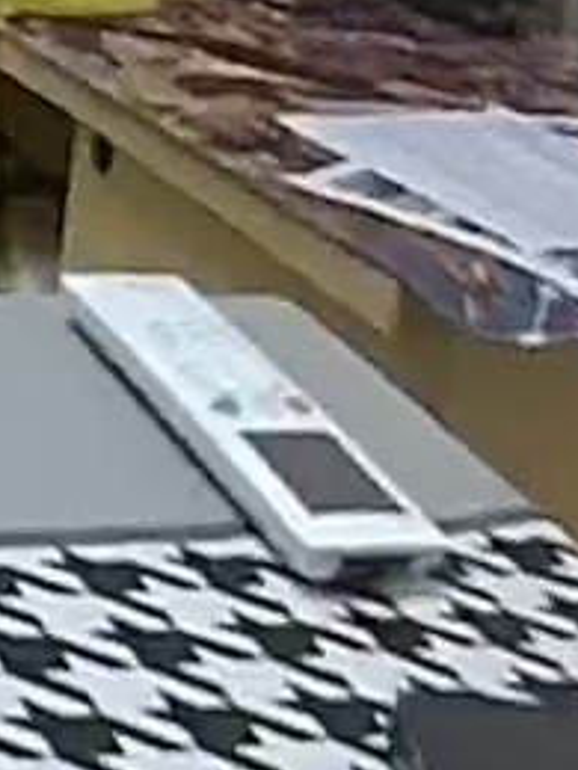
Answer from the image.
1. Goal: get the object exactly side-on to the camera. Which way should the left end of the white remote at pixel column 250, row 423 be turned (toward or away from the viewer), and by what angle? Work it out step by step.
Ends: left column 77, row 264; right column 416, row 589
Axis, right to left (right, down, forward): x=-0.50, y=-0.41, z=0.76
Result: Turn it 51 degrees toward the viewer.
